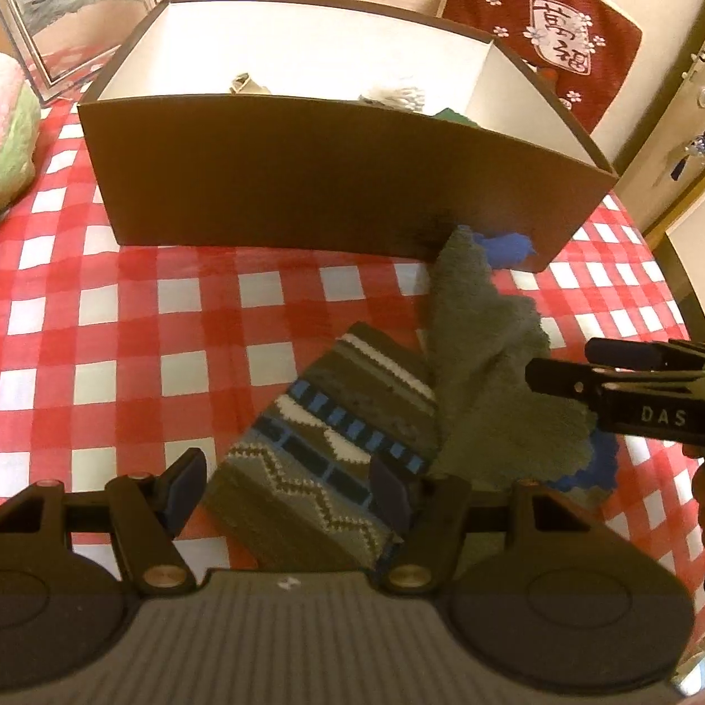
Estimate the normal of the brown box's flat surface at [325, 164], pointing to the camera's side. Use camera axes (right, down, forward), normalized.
[0.08, 0.90, -0.42]
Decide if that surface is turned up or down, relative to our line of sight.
down
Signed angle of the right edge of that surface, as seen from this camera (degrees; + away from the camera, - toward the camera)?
5
